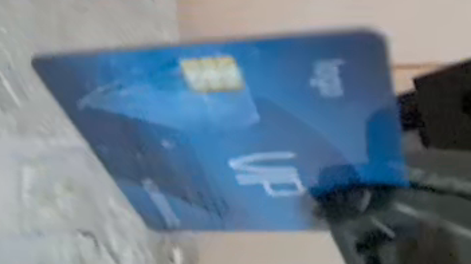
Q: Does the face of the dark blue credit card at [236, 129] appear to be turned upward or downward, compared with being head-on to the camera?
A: down
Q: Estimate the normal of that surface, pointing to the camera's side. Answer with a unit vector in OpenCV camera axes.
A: (0.05, 0.92, -0.40)
